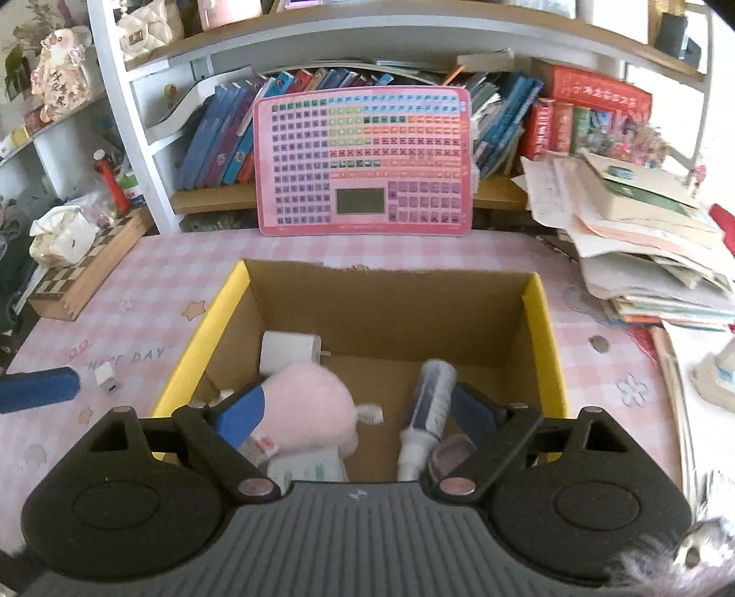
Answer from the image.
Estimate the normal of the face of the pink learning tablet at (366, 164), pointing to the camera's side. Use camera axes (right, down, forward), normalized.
x=-0.11, y=0.35, z=-0.93
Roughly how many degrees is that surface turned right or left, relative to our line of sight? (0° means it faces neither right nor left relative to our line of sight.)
left by 7°
